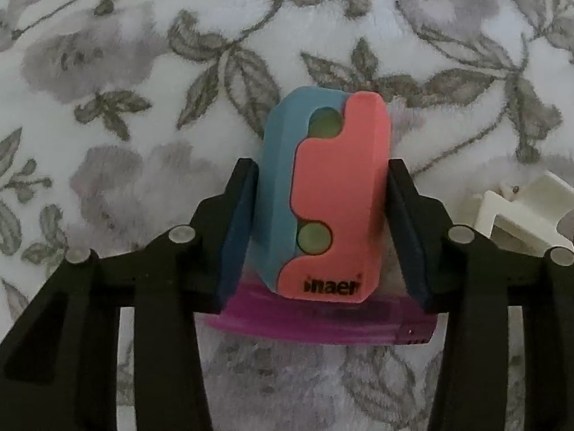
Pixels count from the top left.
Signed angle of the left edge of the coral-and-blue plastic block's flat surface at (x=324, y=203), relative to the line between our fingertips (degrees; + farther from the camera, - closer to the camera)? 1
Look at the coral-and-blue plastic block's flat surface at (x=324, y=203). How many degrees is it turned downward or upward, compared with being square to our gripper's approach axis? 38 deg up
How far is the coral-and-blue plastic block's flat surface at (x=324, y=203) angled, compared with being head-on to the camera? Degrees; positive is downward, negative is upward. -2
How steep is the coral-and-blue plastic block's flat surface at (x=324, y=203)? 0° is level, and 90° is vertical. 3 deg
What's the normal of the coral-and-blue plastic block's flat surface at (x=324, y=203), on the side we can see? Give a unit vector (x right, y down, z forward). x=-0.09, y=0.00, z=-1.00
